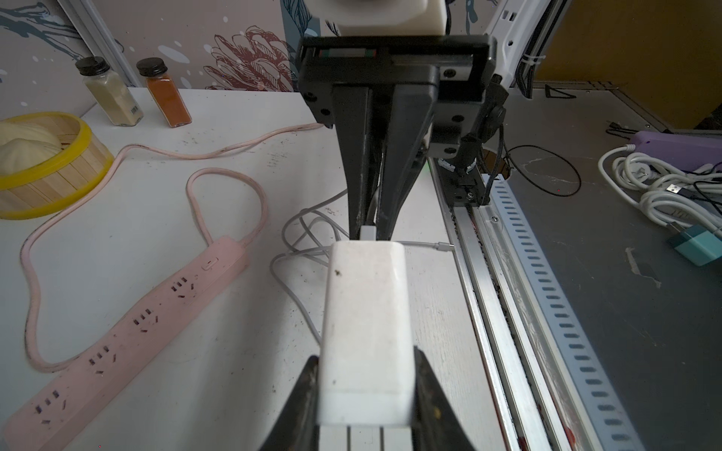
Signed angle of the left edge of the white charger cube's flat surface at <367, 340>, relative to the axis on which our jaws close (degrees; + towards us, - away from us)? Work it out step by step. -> Normal (right, down, forward): x=-0.02, y=-0.49, z=-0.87
Line between the fingertips: x=1.00, y=0.00, z=0.01
Result: -1
